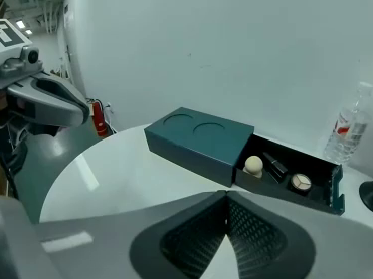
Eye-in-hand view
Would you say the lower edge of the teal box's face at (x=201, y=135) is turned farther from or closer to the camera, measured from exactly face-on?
Closer to the camera.
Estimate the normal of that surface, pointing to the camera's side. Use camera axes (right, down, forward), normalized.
(-0.10, -0.79, -0.60)
